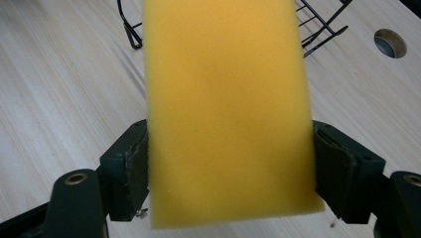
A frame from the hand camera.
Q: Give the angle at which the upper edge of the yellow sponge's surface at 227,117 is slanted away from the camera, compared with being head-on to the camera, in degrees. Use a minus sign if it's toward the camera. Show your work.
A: Normal (right, down, forward): (0.02, -0.09, -1.00)
Result: 6
